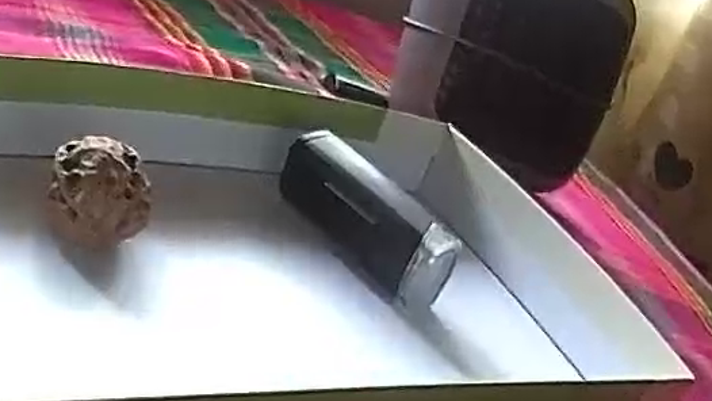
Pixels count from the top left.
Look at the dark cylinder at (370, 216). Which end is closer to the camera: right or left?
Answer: right
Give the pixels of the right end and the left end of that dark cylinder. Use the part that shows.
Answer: (447, 291) and (290, 145)
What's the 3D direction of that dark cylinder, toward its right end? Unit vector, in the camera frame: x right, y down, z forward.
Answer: [0.66, 0.58, -0.48]
